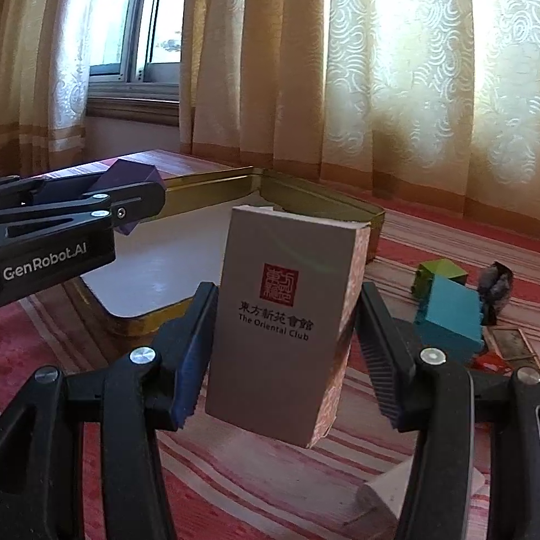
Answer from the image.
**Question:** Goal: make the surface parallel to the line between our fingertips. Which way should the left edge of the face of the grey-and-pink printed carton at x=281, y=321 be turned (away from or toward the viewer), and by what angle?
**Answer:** turn it 19 deg toward the viewer

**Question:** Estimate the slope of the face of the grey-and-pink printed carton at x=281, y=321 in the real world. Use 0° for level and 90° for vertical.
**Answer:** 68 deg

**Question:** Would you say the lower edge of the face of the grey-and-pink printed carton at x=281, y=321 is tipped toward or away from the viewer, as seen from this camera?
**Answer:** away

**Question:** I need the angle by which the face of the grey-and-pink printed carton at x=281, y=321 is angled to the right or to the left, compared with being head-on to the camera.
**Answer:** 20 deg left

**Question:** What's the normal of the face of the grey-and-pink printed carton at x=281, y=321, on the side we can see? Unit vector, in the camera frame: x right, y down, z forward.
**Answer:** (-0.37, 0.08, -0.93)

